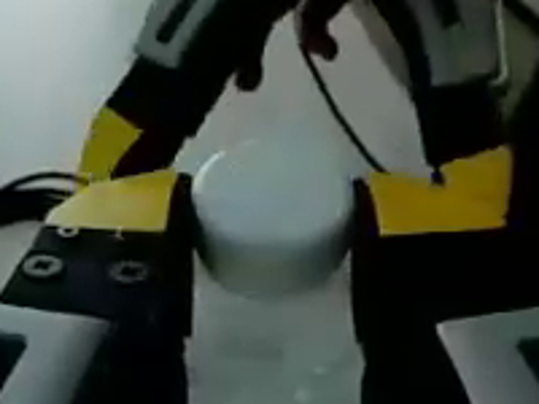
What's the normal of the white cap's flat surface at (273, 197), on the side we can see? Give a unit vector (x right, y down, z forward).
[-0.09, -0.55, -0.83]
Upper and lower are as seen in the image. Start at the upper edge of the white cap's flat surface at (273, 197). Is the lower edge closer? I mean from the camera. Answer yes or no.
yes
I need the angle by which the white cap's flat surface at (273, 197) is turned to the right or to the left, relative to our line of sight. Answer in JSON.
{"direction": "left", "degrees": 6}
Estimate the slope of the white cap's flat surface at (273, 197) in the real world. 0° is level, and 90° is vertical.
9 degrees
